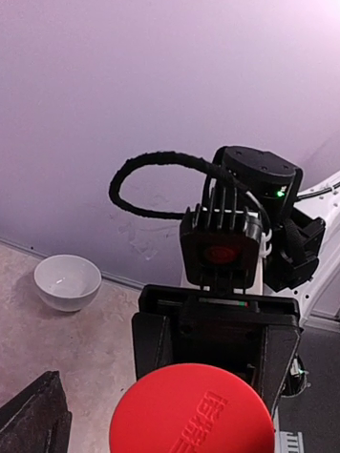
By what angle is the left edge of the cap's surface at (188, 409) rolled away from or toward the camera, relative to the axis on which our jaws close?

1° away

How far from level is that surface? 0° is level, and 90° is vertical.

30°

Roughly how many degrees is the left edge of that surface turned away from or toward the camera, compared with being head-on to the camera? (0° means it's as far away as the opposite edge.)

4° away

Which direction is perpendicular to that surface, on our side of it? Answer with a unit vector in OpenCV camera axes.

[-0.11, -0.59, -0.80]

